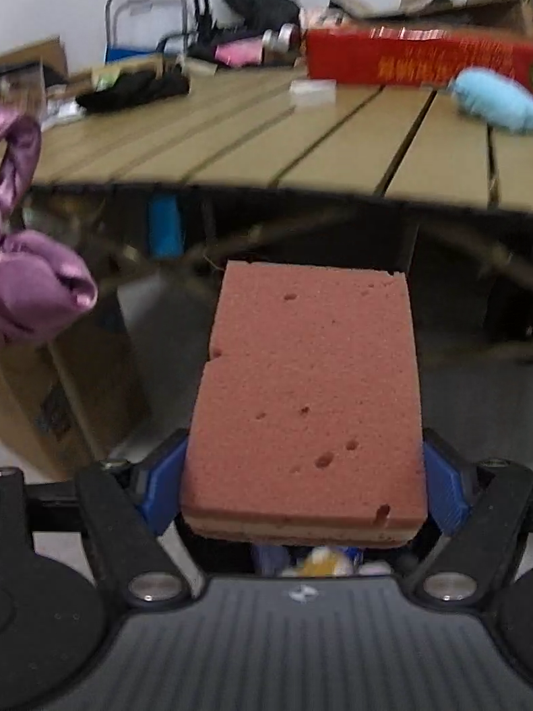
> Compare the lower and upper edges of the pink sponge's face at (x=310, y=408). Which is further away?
the upper edge
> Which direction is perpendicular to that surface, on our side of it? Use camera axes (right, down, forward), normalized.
[-0.03, -0.61, -0.80]
